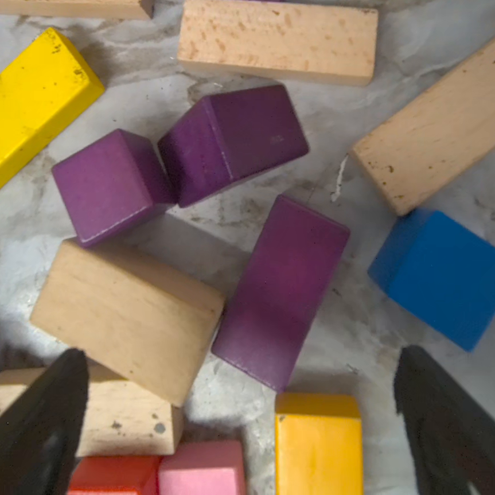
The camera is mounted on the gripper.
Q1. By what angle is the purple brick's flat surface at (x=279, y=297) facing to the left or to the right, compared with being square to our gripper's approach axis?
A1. To the left by 7 deg.

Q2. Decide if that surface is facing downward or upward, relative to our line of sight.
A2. Downward.

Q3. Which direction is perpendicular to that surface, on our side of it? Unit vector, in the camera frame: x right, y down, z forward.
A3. (-0.09, 0.13, -0.99)

